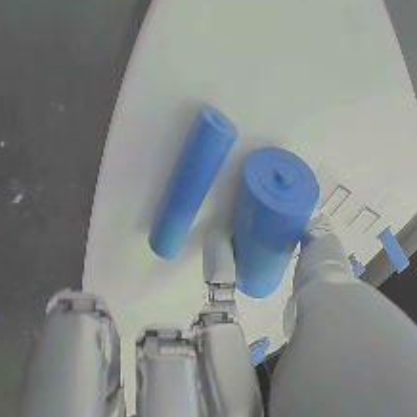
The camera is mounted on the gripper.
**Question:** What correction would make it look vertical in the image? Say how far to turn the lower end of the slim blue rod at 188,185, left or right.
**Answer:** Turn it 25° right.

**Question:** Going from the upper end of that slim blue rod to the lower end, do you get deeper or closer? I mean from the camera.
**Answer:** Deeper.

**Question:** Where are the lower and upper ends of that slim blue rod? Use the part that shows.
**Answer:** 158,256 and 223,115

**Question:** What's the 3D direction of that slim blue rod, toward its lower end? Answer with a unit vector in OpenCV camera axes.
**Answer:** [-0.46, 0.72, 0.52]

